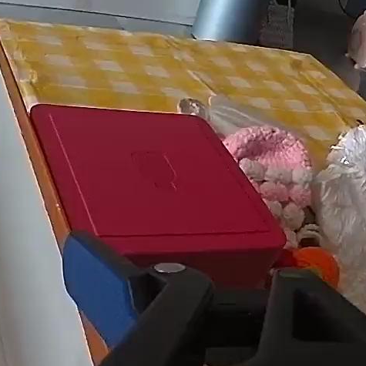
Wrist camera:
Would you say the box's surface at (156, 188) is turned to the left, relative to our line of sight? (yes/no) No.
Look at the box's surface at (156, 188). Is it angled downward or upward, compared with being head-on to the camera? Up.
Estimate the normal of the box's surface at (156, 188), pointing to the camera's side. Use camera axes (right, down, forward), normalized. [0.35, -0.76, -0.55]
